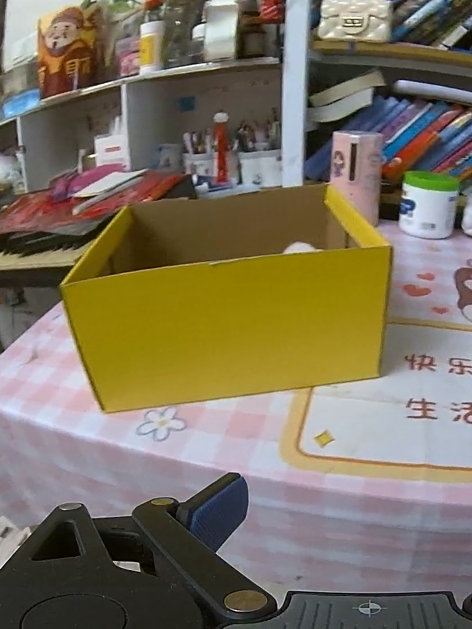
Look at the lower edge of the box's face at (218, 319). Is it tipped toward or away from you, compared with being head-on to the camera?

Away from me

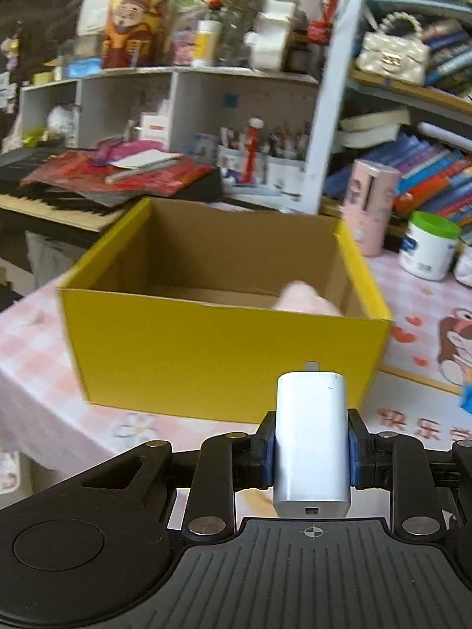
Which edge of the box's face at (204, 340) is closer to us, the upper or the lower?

The upper edge

